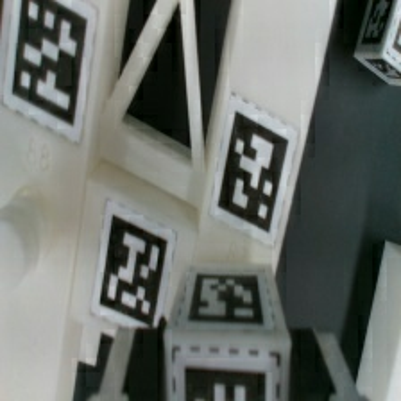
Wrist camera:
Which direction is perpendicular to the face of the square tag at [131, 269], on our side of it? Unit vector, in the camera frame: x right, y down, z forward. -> (0.02, 0.26, -0.97)
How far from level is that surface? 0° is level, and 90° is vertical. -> 2 degrees
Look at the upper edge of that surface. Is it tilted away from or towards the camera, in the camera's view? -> Towards
